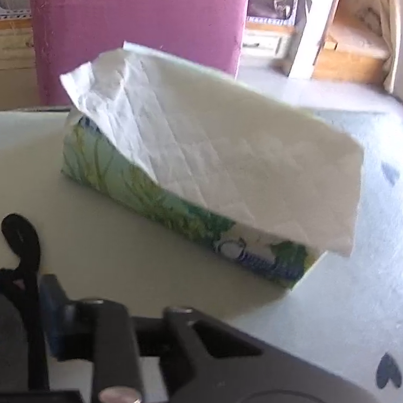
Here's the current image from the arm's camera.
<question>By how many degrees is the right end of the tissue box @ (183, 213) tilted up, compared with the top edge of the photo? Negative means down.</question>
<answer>-29</answer>
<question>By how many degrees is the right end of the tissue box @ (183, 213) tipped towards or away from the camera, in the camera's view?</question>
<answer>7 degrees away from the camera</answer>
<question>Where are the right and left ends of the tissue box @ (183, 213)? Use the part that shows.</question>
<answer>(305, 284) and (57, 146)</answer>
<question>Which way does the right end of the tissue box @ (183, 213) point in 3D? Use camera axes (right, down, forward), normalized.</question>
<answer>(0.88, 0.47, 0.13)</answer>
